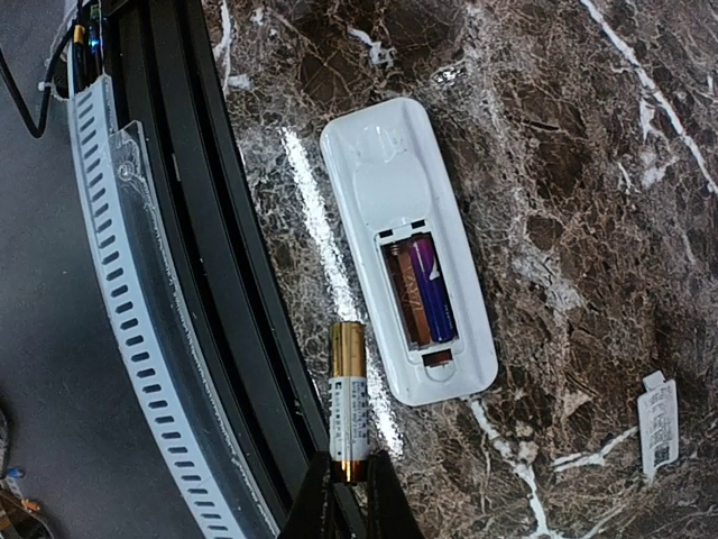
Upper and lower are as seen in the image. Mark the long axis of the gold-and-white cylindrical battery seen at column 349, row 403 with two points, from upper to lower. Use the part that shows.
column 348, row 321 and column 351, row 484
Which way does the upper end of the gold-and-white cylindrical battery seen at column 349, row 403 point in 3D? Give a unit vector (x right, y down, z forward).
[-0.02, -0.91, 0.41]
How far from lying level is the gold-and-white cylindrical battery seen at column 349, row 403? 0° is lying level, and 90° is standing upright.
28 degrees.
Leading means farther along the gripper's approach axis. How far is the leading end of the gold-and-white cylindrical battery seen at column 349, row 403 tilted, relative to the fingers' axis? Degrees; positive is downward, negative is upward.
-41
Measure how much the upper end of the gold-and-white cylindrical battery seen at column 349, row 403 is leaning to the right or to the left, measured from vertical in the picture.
Left by 1 degree.
